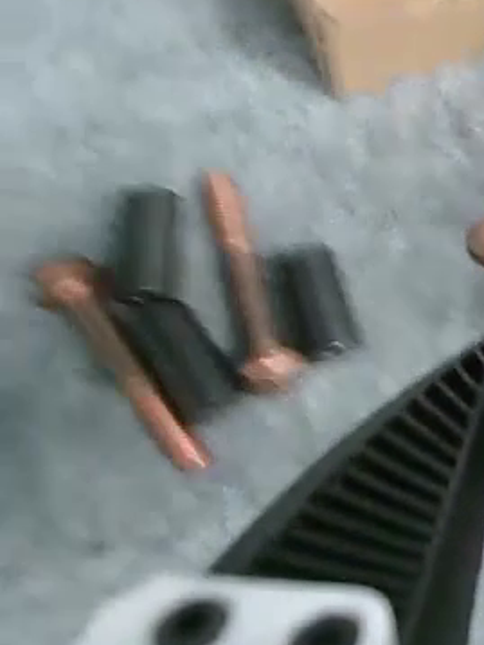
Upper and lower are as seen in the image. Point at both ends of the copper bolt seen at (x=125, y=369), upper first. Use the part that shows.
(x=52, y=261) and (x=196, y=472)
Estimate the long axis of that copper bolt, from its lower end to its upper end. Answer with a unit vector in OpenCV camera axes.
x=-0.54, y=-0.81, z=0.22
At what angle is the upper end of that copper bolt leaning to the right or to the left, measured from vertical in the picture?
34° left
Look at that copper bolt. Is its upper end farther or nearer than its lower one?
farther
